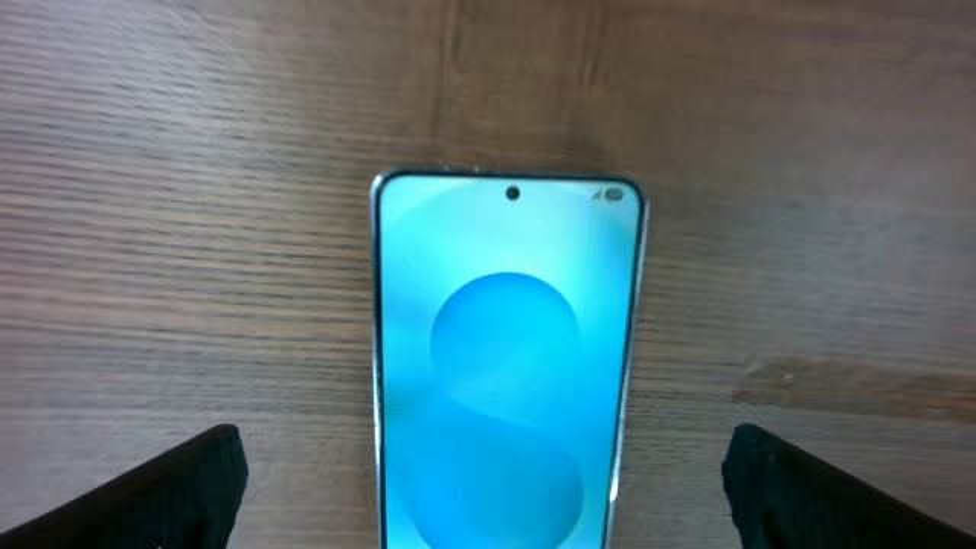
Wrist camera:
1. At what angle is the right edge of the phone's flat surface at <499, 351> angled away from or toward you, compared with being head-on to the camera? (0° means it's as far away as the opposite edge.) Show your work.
Normal (right, down, forward): (0.08, 0.23, -0.97)
Result: 6 degrees away from me
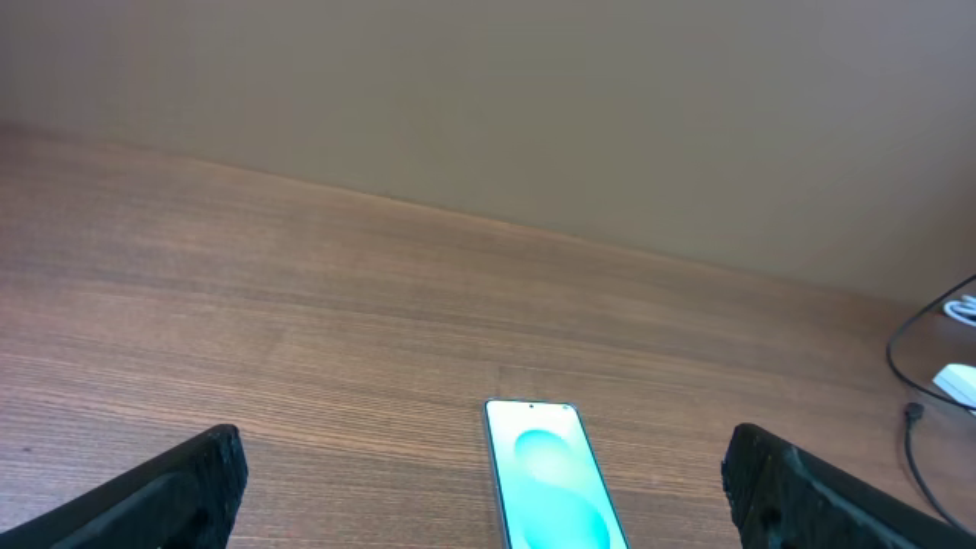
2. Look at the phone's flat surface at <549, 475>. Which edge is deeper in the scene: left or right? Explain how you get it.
Normal (right, down, forward): (0.19, -0.85, -0.49)
Result: the right edge
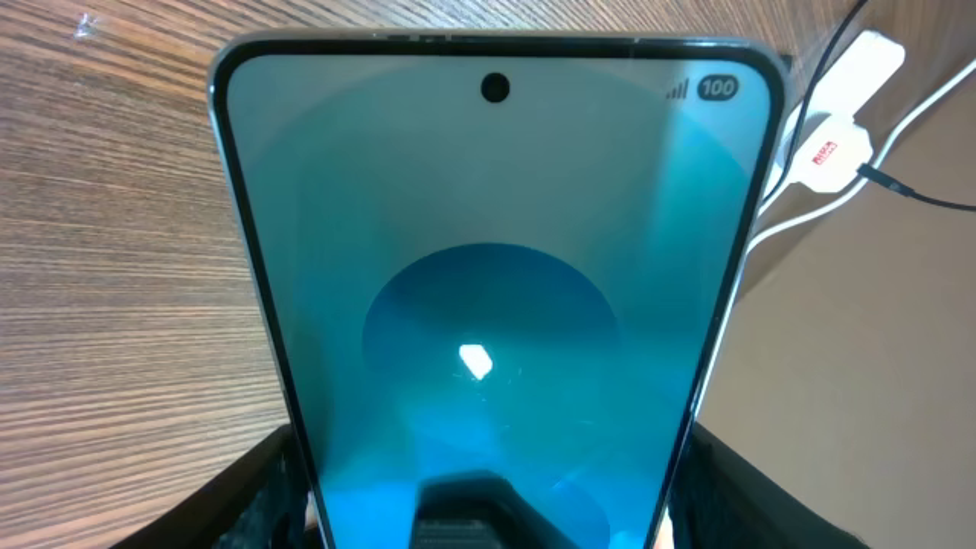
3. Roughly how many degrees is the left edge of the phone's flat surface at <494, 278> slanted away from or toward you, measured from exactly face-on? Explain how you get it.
Normal (right, down, forward): (-0.03, 0.42, -0.91)
Result: 1 degree away from me
